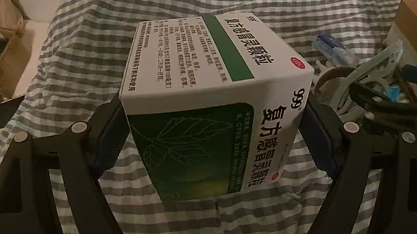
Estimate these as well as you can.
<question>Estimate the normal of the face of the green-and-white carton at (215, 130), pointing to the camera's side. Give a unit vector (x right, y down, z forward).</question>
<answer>[0.17, 0.68, -0.71]</answer>
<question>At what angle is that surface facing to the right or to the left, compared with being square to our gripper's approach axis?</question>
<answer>Right by 11°</answer>
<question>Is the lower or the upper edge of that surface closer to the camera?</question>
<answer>Upper</answer>
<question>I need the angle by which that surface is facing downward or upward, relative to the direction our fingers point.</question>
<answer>Down by 4°</answer>
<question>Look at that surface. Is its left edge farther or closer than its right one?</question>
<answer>Closer</answer>
